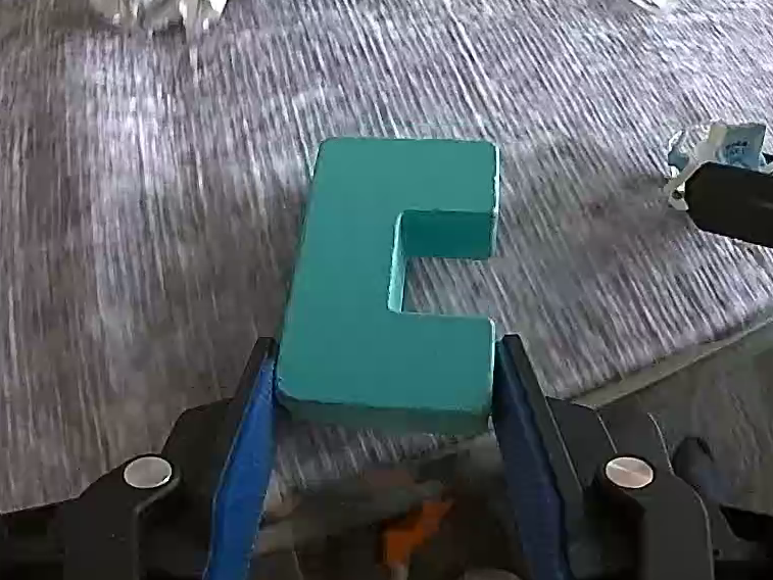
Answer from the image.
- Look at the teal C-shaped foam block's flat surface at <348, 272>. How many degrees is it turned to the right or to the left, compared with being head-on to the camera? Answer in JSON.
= {"direction": "left", "degrees": 7}
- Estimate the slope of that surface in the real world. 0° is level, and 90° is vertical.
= 13°.
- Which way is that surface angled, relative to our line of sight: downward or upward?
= Up.
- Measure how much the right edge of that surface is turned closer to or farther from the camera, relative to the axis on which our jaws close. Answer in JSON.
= {"direction": "closer", "degrees": 4}
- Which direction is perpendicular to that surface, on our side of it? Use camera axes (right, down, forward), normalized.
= [-0.06, -0.43, -0.90]
